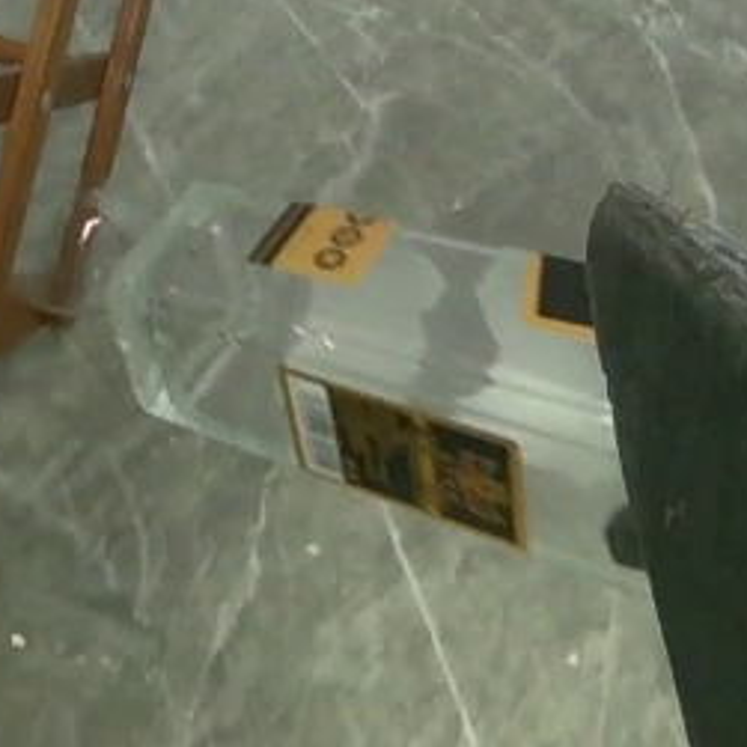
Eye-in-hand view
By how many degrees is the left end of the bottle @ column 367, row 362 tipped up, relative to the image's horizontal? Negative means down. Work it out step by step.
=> Ends: left column 83, row 236; right column 672, row 497
Result: 24
